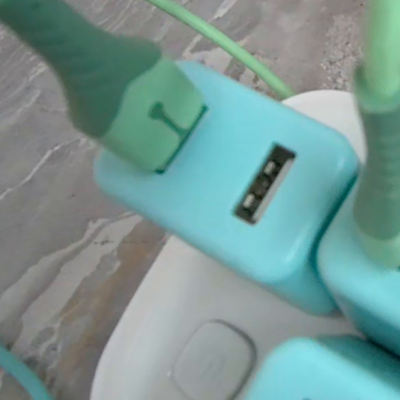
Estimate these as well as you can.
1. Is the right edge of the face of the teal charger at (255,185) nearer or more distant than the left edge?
Nearer.
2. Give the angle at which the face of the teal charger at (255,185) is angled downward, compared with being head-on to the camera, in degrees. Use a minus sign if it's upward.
-19
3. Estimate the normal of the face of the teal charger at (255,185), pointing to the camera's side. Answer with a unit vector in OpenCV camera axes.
(-0.37, -0.30, -0.88)
